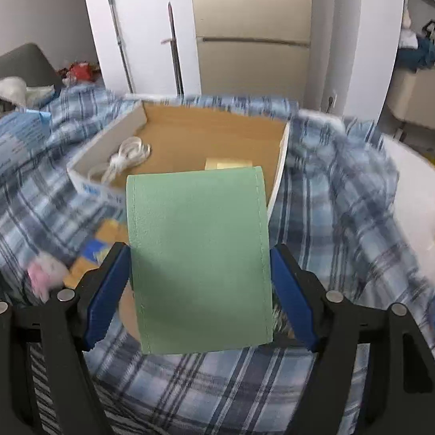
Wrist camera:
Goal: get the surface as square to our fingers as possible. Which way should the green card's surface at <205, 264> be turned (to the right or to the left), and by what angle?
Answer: turn it left by 1°
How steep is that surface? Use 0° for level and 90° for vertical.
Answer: 32°
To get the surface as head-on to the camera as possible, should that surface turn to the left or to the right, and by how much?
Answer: turn it left by 3°
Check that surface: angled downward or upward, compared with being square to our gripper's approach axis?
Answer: up
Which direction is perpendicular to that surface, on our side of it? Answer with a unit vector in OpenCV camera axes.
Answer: (0.10, -0.08, -0.99)
